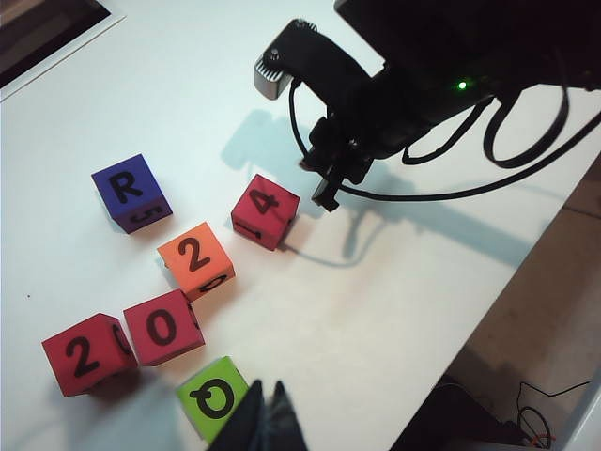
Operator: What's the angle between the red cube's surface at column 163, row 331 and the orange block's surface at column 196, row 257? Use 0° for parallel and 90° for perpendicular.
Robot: 1°
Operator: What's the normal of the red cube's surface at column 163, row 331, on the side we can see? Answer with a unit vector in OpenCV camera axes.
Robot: x=0.11, y=-0.32, z=-0.94
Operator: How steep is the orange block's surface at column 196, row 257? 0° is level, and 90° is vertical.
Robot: 1°
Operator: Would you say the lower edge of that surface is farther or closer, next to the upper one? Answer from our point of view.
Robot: closer
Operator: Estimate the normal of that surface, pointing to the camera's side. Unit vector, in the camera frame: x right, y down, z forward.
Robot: x=0.10, y=-0.30, z=-0.95
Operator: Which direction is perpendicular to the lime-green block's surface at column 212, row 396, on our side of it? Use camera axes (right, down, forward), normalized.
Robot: x=0.10, y=-0.32, z=-0.94
